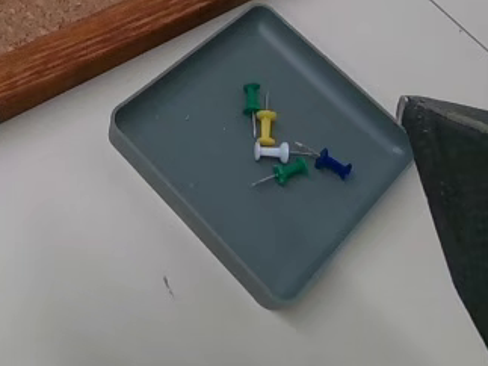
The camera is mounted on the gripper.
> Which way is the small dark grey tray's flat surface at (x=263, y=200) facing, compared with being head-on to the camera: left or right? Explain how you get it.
Normal (right, down, forward): (0.32, -0.31, -0.90)
Result: Right.
